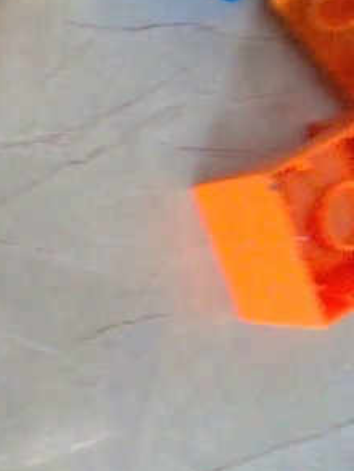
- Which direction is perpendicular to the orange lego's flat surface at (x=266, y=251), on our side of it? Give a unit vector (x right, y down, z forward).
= x=-0.70, y=0.40, z=-0.59
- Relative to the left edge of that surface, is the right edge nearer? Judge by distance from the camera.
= Yes
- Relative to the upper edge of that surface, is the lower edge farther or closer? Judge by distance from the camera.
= Farther
